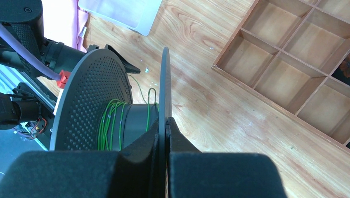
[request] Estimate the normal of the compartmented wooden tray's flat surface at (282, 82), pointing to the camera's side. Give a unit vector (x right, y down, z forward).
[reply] [-0.27, 0.05, -0.96]
